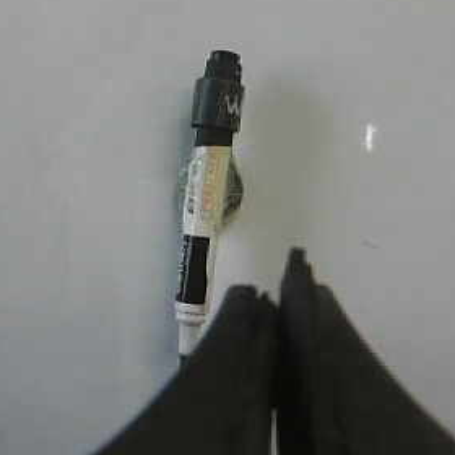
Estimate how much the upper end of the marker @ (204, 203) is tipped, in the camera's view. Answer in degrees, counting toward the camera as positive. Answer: 3
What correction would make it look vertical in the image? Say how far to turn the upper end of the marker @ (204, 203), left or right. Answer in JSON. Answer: {"turn": "left", "degrees": 7}
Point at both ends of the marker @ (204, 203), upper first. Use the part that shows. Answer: (223, 50) and (183, 361)
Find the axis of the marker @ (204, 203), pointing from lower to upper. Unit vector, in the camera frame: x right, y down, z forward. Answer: [0.12, -0.99, -0.08]
